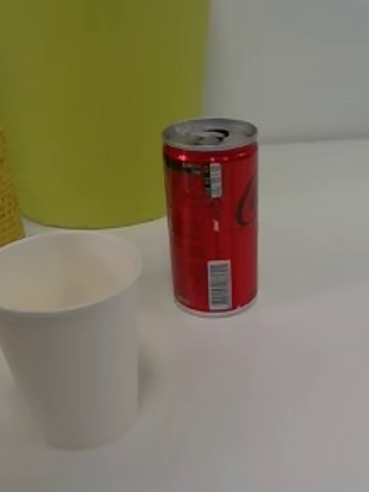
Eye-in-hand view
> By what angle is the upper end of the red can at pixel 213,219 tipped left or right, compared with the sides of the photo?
5 degrees left.
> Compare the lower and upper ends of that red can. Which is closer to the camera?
The upper end.
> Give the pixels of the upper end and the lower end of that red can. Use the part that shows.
204,118 and 222,314
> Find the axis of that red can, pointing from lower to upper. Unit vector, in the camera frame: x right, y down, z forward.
x=-0.11, y=-0.89, z=-0.45
